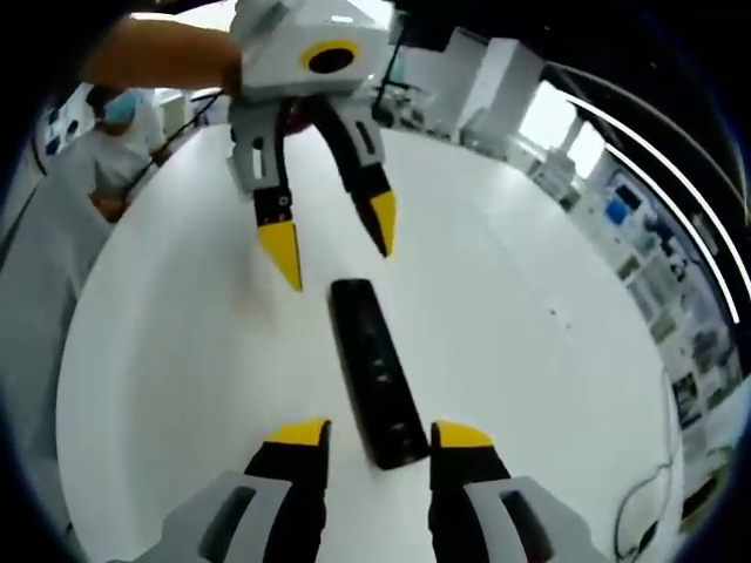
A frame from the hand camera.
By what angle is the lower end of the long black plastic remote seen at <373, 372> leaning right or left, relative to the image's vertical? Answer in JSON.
{"direction": "right", "degrees": 17}
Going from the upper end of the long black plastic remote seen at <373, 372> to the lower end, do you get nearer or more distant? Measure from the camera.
nearer
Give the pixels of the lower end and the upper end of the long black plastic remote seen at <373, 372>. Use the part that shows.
<404, 464> and <346, 278>
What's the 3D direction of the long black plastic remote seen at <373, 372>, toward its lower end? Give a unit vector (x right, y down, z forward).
x=0.28, y=0.76, z=-0.58
